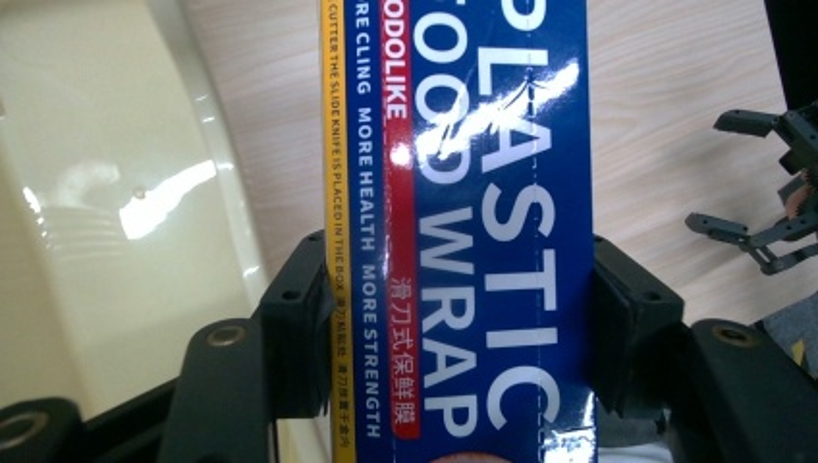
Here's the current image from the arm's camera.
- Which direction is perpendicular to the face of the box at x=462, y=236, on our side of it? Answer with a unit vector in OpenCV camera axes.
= x=0.07, y=-0.02, z=-1.00
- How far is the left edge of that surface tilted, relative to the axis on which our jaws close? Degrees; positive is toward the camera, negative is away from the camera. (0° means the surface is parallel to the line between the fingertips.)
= 4
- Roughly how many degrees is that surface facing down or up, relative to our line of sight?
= 0 degrees
